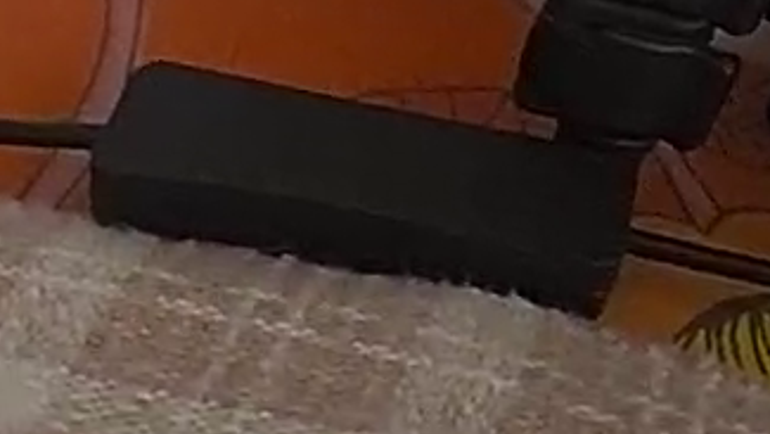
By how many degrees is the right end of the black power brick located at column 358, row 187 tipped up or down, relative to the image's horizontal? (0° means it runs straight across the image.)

Down by 12 deg

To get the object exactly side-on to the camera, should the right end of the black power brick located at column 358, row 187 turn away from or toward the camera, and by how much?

Turn it away from the camera by 4 deg

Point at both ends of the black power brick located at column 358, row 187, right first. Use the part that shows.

column 627, row 252 and column 91, row 135

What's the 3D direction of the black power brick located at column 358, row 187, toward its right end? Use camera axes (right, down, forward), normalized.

(0.97, 0.25, -0.04)

